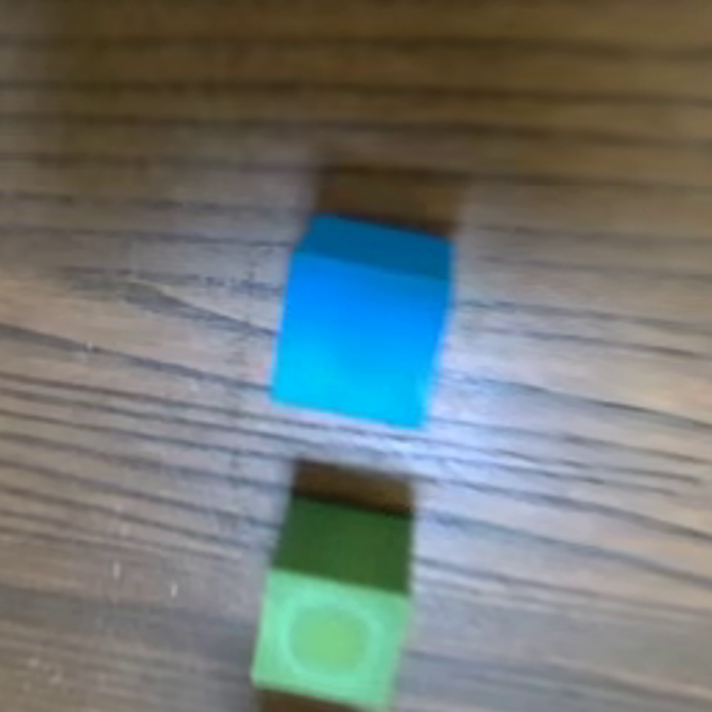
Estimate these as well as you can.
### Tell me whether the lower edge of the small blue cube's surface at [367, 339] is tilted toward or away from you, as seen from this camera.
away from me

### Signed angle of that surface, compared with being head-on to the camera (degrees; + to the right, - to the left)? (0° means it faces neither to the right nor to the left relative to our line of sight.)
-6

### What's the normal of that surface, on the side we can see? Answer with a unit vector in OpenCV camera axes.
(-0.12, 0.20, -0.97)

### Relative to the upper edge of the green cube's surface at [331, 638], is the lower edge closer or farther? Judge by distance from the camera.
farther

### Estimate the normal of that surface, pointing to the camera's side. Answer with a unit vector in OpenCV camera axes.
(-0.08, 0.32, -0.94)

